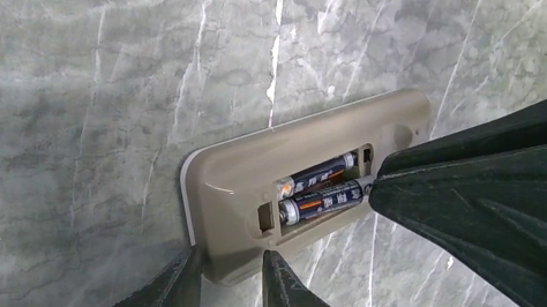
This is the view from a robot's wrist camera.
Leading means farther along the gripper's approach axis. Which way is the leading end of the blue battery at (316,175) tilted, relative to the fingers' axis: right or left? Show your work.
Ends: right (357,156); left (275,193)
Axis, left to right (right, down, forward): (0.73, -0.27, 0.62)
Fingers: (-0.02, -0.69, 0.72)
Result: right
